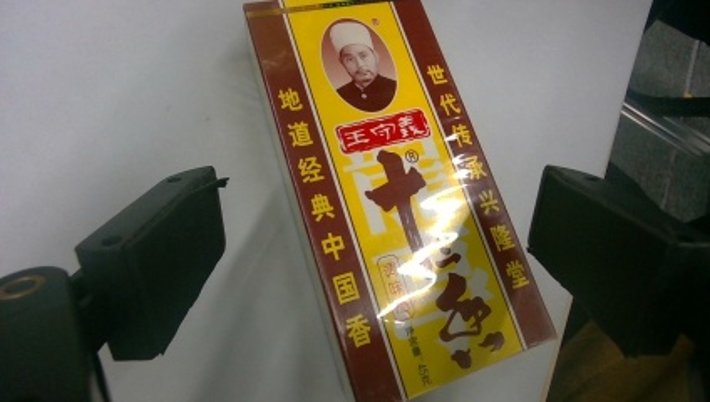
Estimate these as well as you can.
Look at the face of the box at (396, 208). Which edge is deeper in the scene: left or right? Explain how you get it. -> Normal (right, down, forward): x=0.19, y=-0.28, z=-0.94
Result: Right.
